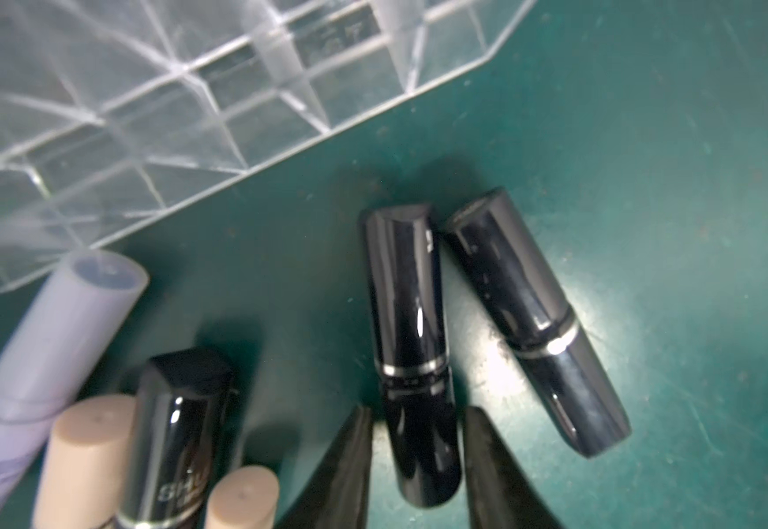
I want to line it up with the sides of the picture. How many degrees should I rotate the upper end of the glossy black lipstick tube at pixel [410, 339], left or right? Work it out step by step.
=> Ends: upper [393, 206]; lower [431, 507]
Result: turn it 7° right
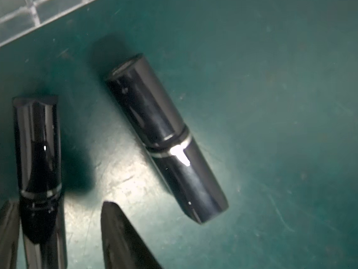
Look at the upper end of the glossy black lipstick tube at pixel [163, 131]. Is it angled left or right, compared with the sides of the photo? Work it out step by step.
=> Ends: upper [124, 62]; lower [212, 219]
Result: left
